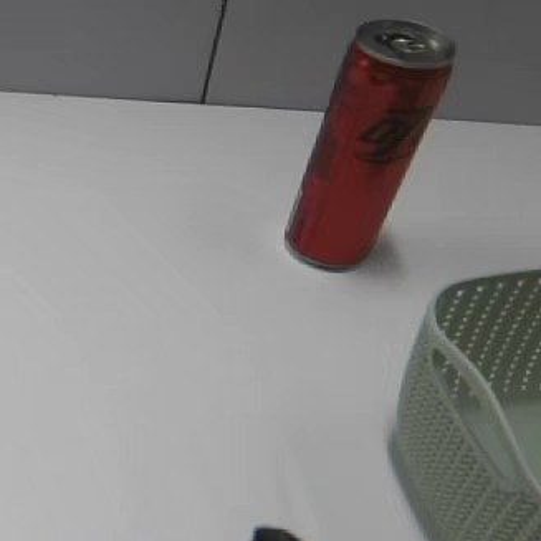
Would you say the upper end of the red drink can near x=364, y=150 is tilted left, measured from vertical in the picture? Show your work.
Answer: Ends: upper x=412, y=22; lower x=320, y=266
Result: No.
